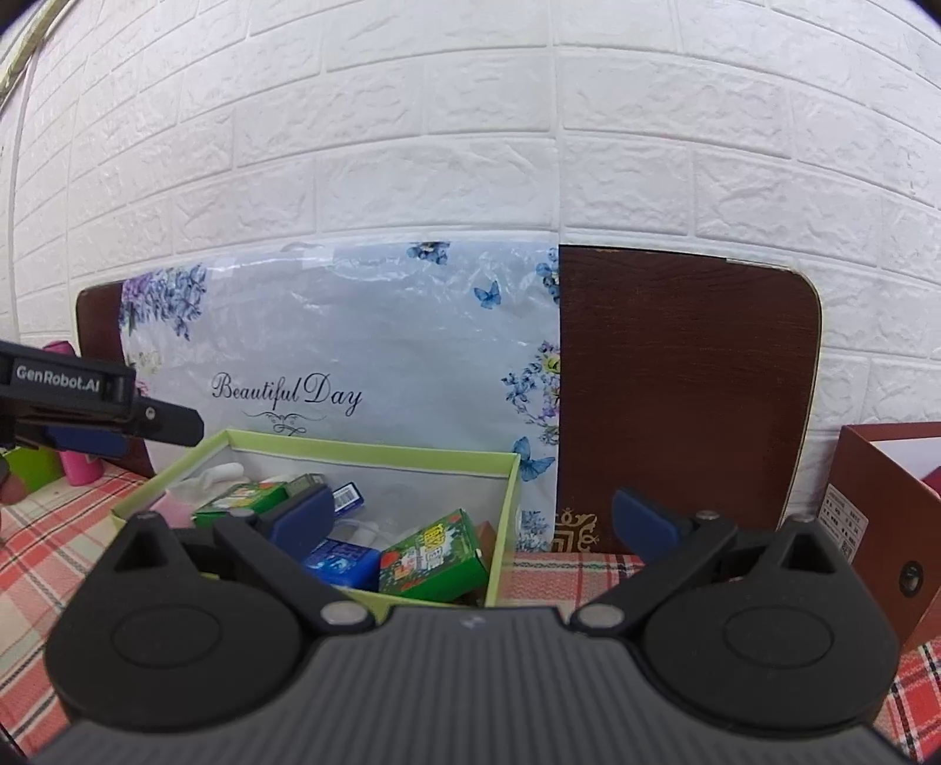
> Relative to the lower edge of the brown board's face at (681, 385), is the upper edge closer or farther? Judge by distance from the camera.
Closer
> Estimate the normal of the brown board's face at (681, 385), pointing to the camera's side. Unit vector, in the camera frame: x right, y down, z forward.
x=-0.21, y=0.25, z=-0.94
